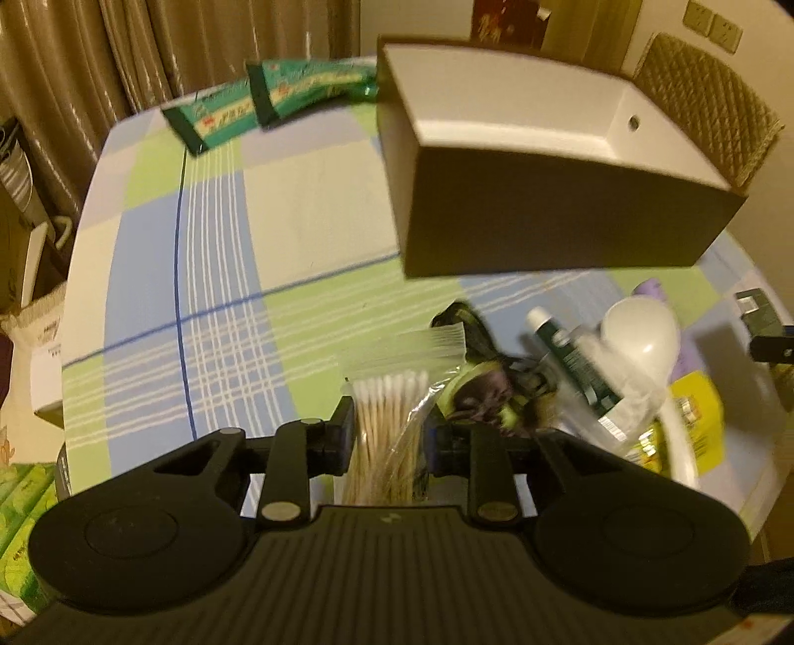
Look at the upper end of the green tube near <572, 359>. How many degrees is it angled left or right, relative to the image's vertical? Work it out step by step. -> Ends: upper <531, 310>; lower <610, 410>
Result: left by 39°
